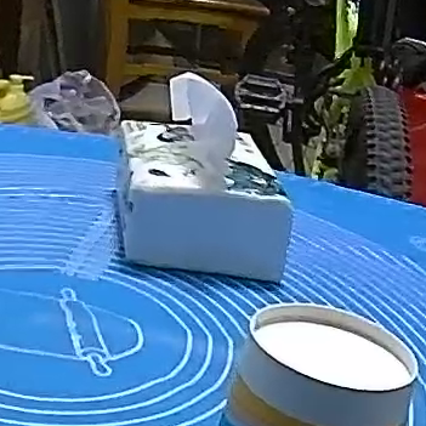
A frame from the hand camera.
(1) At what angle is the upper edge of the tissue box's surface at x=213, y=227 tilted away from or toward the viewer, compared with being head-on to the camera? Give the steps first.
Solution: Normal (right, down, forward): (0.12, 0.29, -0.95)
Result: toward by 18 degrees
